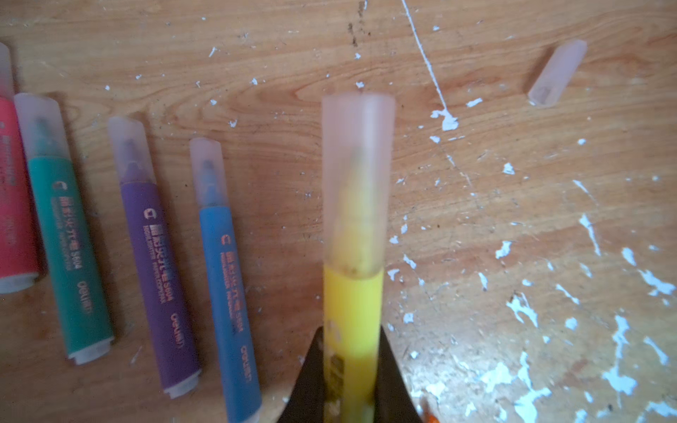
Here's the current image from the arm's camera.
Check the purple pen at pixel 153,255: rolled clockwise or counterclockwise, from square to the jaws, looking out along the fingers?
CCW
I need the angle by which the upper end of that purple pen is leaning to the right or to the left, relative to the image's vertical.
Left by 13°
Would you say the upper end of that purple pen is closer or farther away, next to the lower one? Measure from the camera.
Farther away
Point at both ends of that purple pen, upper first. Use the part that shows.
122,116 and 184,393
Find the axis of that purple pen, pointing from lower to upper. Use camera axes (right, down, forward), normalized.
x=-0.34, y=-0.93, z=0.12
